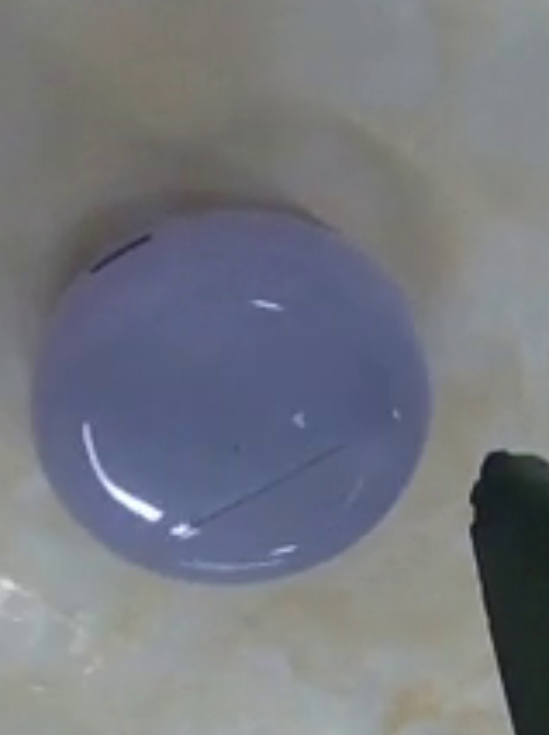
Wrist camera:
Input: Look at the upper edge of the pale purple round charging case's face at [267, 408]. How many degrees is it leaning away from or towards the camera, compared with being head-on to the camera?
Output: 31° towards
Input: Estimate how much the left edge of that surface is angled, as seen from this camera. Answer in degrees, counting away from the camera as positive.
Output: -7
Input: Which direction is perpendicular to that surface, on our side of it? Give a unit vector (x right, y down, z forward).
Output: [0.11, 0.49, -0.87]
